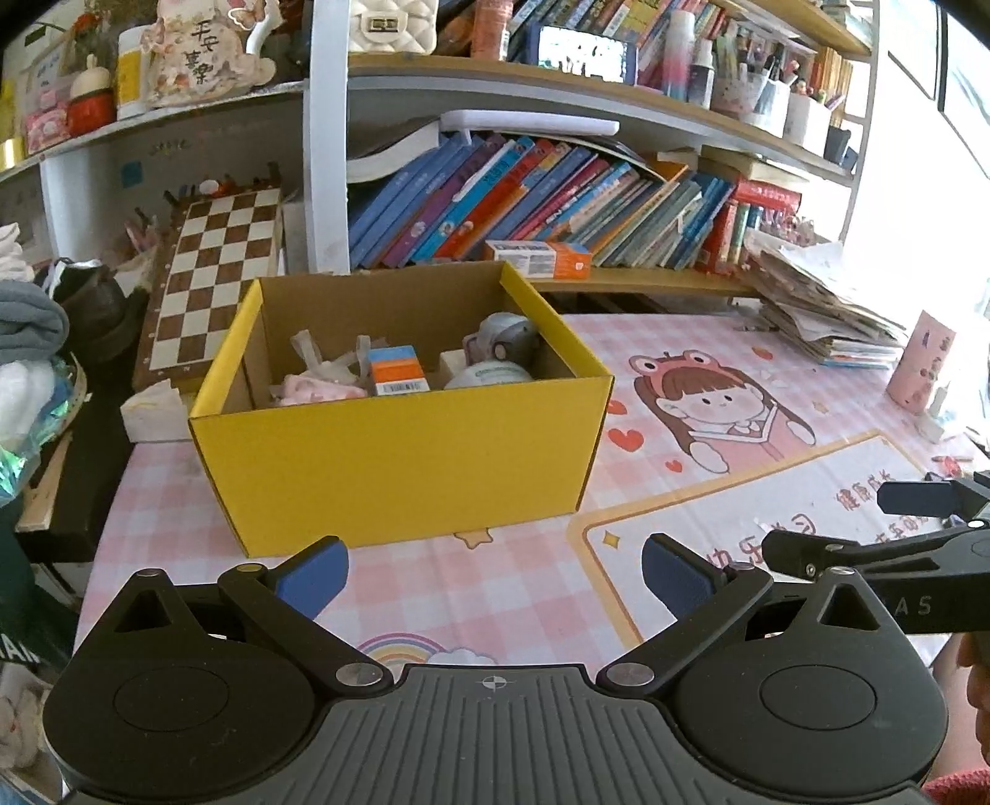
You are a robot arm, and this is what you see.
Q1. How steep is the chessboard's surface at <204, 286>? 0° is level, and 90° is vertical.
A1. 29°.

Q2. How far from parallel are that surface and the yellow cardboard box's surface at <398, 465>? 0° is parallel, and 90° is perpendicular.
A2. 61°.

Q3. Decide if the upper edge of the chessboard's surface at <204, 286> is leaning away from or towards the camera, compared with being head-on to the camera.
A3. Away.

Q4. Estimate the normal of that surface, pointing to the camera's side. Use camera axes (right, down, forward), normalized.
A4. [0.20, -0.44, -0.87]

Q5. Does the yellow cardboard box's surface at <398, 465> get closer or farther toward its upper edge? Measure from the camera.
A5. Closer.

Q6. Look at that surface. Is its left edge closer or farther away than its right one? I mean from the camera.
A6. Closer.

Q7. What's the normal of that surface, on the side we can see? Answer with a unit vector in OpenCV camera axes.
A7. [0.27, 0.57, -0.77]

